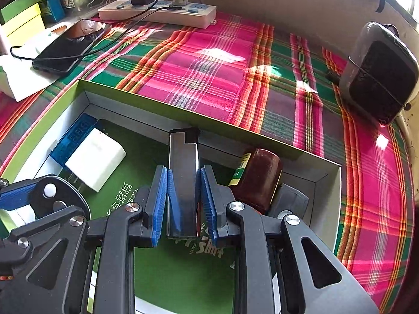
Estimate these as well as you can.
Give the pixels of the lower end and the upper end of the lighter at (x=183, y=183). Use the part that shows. (x=184, y=238) and (x=183, y=127)
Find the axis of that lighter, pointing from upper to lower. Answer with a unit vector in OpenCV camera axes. x=0.07, y=0.94, z=-0.34
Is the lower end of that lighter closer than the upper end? yes
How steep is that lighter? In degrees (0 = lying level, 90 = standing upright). 6°
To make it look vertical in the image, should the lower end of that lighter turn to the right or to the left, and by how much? turn it 1° to the left
